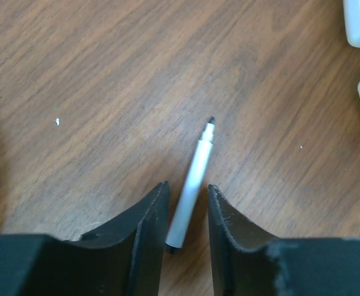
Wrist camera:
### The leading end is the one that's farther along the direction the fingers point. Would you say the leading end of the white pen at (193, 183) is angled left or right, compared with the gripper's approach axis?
right

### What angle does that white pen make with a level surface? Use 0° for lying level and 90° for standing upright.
2 deg

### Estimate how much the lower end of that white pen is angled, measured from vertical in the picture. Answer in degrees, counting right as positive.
-18

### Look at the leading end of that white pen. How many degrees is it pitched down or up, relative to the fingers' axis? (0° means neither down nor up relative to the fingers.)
34 deg up

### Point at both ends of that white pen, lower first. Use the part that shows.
(170, 253) and (214, 117)

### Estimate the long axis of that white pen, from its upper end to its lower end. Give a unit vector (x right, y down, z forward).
x=-0.32, y=0.94, z=-0.12

